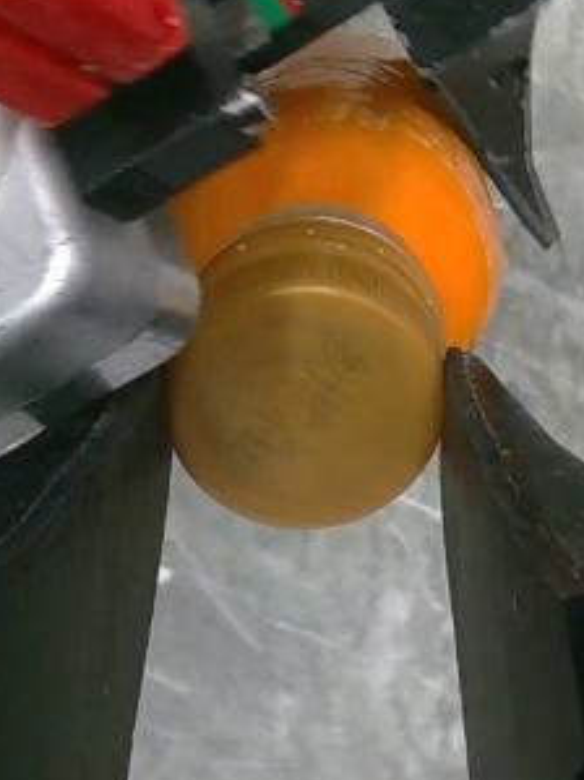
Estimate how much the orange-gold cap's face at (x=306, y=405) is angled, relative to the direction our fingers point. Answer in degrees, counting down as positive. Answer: -31
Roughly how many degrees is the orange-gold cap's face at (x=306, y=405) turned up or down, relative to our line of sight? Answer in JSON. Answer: {"direction": "down", "degrees": 28}
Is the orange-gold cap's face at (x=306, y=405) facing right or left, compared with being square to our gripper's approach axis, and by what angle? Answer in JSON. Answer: {"direction": "right", "degrees": 1}
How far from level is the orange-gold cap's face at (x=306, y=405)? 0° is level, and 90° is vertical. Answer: 7 degrees.
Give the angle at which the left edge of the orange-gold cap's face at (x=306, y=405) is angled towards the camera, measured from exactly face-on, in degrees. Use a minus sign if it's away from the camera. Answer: -1
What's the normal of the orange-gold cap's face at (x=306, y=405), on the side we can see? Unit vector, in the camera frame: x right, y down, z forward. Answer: x=-0.04, y=0.45, z=-0.89
